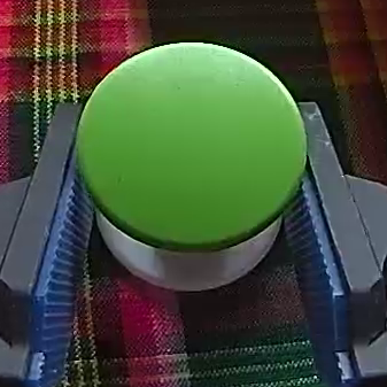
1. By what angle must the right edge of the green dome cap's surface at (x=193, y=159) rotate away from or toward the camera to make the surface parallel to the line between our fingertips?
turn it 1 deg away from the camera
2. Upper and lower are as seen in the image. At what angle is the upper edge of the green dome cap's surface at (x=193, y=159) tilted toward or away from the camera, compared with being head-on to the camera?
23 deg away from the camera
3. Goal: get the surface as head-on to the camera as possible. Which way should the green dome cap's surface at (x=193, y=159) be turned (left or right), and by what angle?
turn it 1 deg left
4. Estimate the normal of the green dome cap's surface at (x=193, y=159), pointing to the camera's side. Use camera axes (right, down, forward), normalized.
[0.01, -0.35, -0.94]
